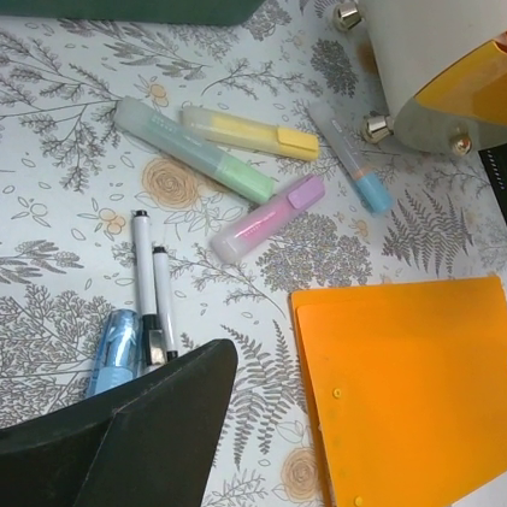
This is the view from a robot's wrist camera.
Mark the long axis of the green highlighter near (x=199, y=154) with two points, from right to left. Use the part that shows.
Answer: (x=272, y=195) and (x=116, y=107)
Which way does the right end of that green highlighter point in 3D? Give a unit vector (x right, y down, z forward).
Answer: (0.87, 0.43, 0.24)
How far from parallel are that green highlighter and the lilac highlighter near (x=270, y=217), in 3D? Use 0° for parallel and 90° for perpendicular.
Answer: 60 degrees
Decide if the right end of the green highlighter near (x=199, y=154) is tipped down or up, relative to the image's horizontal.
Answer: down
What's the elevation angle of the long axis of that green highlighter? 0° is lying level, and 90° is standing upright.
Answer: 4 degrees
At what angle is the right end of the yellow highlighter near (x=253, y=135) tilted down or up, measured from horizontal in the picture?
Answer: down by 13 degrees
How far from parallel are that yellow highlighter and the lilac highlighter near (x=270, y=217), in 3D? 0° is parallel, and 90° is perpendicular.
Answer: 37 degrees
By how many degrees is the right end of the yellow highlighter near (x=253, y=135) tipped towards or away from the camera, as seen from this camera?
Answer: away from the camera by 22 degrees
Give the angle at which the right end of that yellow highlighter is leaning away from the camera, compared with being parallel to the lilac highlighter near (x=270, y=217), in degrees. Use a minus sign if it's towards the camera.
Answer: -15
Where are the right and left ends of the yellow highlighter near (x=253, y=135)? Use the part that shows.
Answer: (x=319, y=150) and (x=181, y=119)
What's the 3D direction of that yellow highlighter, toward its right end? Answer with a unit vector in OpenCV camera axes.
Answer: (0.92, 0.06, 0.39)
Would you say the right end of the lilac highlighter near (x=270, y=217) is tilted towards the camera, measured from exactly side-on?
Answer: nope
